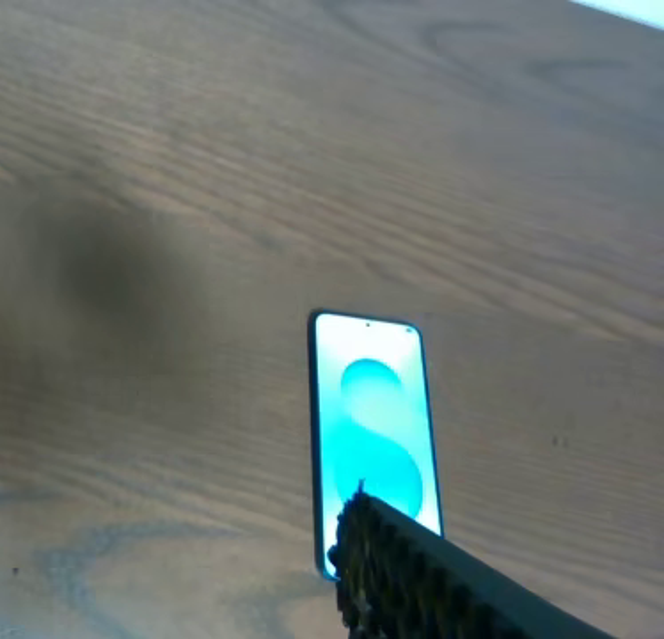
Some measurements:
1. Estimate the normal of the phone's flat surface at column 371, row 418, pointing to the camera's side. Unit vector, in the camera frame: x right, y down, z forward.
[0.48, -0.32, -0.82]
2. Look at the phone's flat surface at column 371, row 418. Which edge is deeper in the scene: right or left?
the right edge
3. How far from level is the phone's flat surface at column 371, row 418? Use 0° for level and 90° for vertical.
2 degrees
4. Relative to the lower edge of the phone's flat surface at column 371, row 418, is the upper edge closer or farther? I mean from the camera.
farther
